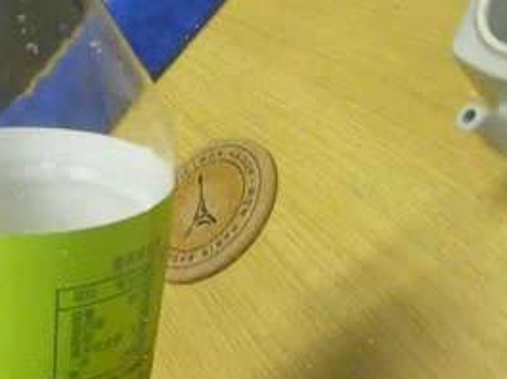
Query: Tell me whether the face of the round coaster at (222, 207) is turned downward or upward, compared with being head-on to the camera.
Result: Upward.
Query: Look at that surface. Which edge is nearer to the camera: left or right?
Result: The right edge.
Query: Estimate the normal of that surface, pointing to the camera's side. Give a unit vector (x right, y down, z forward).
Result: (-0.57, -0.49, -0.66)
